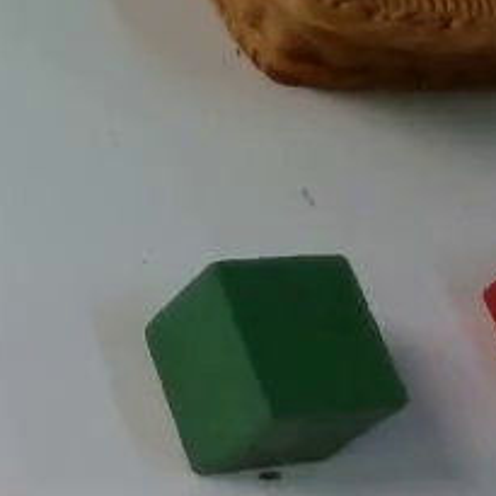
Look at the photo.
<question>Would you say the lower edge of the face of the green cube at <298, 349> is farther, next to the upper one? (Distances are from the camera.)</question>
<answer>No.</answer>
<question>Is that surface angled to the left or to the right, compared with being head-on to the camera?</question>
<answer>Right.</answer>
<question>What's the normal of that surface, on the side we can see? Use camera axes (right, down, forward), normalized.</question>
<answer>x=0.45, y=-0.47, z=-0.76</answer>
